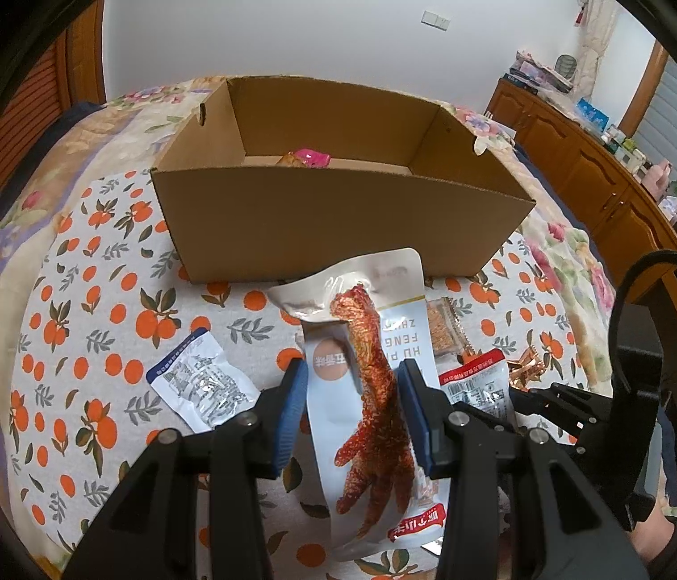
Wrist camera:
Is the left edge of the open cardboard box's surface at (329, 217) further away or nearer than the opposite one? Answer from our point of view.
nearer
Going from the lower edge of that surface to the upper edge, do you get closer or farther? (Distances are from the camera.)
closer
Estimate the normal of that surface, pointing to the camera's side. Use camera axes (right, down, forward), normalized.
x=0.15, y=0.86, z=-0.48
